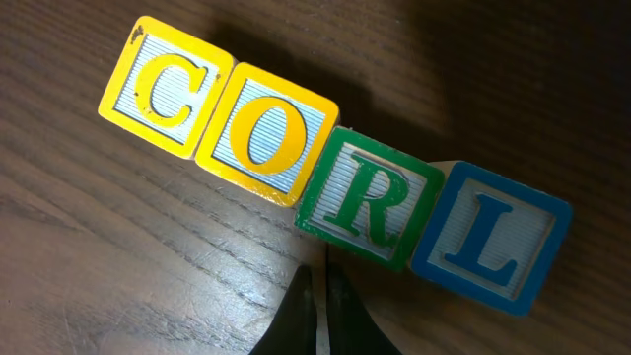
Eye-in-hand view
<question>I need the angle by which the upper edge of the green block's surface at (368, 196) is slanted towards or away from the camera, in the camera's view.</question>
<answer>5 degrees towards the camera</answer>
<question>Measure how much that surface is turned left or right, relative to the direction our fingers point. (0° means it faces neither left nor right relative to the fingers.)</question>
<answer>5 degrees left</answer>
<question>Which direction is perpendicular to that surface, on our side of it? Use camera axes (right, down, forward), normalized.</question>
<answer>x=-0.07, y=0.03, z=-1.00</answer>
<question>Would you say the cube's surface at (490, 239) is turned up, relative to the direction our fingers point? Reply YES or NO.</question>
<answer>YES</answer>
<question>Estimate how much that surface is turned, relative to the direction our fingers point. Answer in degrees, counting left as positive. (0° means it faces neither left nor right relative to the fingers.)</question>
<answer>5</answer>
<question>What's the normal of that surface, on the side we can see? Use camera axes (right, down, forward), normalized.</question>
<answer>x=-0.07, y=0.01, z=-1.00</answer>
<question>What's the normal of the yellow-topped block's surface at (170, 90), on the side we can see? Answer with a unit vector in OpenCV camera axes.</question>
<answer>x=-0.02, y=0.01, z=-1.00</answer>
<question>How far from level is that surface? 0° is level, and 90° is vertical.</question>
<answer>4 degrees</answer>
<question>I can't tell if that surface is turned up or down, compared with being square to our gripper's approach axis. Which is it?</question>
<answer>up</answer>
